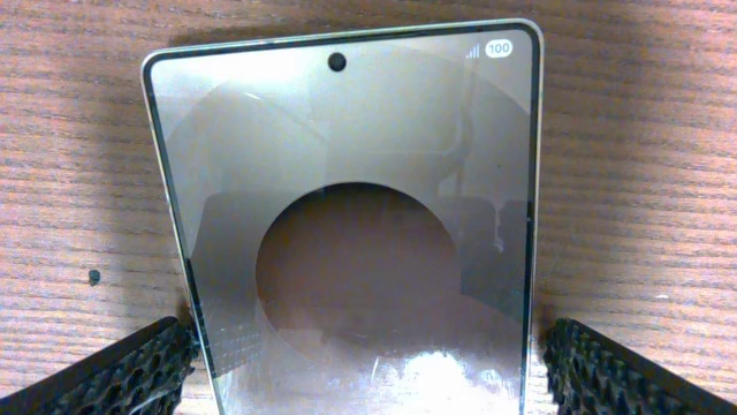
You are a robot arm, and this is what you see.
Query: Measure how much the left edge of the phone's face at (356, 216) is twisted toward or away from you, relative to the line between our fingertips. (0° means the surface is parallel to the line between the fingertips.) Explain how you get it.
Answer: Normal (right, down, forward): (0.00, 0.25, -0.97)
Line between the fingertips: (1.00, 0.01, -0.01)
Result: 1 deg toward
